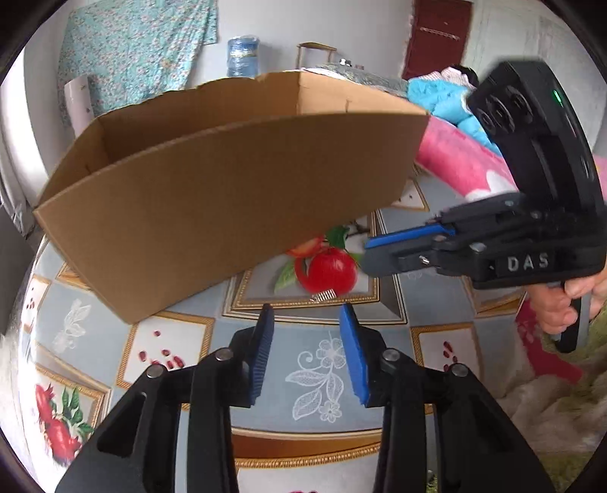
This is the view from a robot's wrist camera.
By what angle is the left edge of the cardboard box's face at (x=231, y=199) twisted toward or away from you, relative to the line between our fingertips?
33 deg toward me
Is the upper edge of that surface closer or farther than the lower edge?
closer
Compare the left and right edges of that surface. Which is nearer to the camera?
the left edge
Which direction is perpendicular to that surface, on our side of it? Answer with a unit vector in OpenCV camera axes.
x=0.54, y=0.66, z=-0.52
